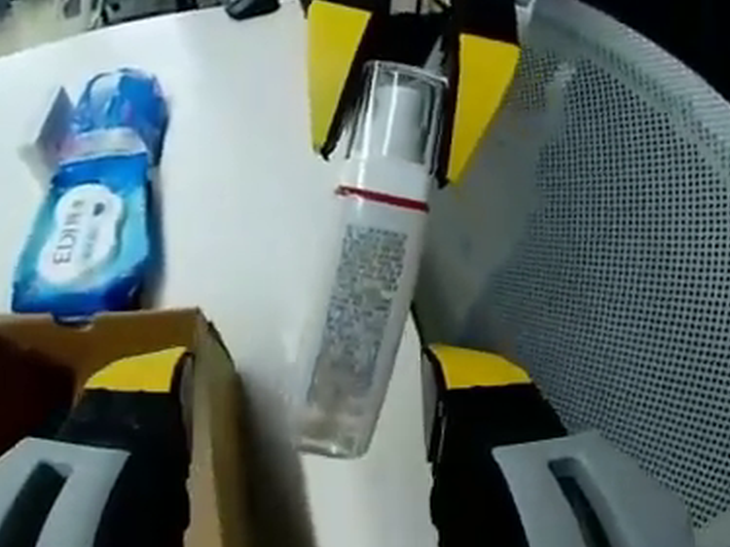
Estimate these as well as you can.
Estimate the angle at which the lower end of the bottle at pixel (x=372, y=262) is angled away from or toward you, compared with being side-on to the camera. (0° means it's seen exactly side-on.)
away from me by 4 degrees
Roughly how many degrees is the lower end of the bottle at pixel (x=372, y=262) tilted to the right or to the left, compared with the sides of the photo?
to the left by 11 degrees
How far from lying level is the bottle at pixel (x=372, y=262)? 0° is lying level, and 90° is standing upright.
38 degrees
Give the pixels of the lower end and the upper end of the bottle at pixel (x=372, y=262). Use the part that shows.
(x=327, y=455) and (x=404, y=64)
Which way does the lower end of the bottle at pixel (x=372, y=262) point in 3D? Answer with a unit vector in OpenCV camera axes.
(-0.19, 0.98, 0.09)
